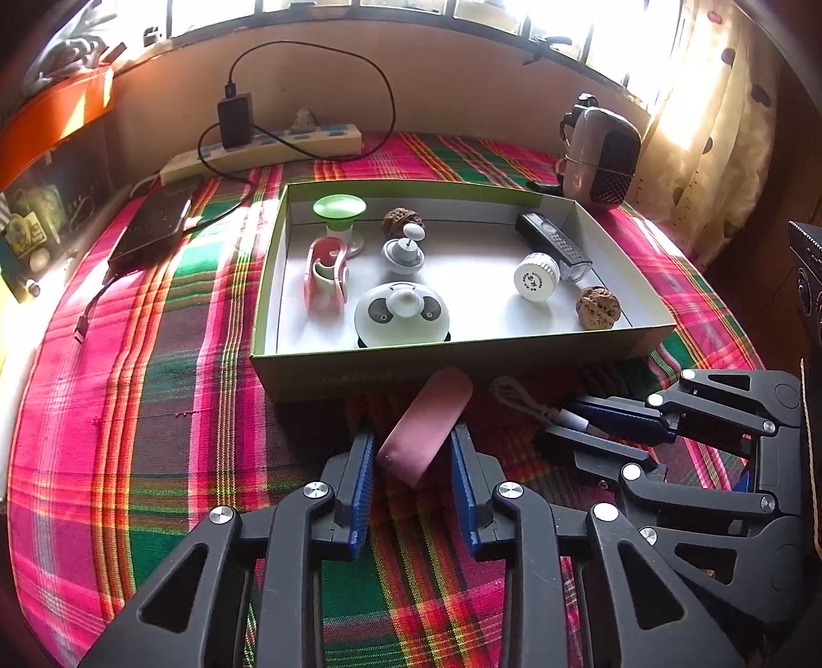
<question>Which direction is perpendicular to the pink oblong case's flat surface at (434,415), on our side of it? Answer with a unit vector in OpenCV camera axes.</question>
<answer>(0.13, -0.59, -0.80)</answer>
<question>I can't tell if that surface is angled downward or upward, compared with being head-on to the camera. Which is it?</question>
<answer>Upward</answer>
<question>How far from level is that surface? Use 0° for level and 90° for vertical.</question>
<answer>3 degrees</answer>
